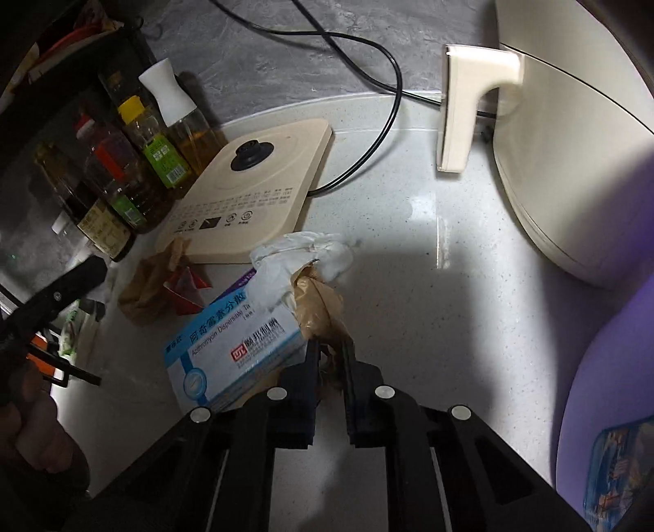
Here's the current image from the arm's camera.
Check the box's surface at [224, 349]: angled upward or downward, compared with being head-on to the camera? Upward
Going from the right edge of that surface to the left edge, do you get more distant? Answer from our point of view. Yes
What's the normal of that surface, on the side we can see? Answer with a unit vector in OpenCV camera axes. (-0.27, -0.54, -0.80)
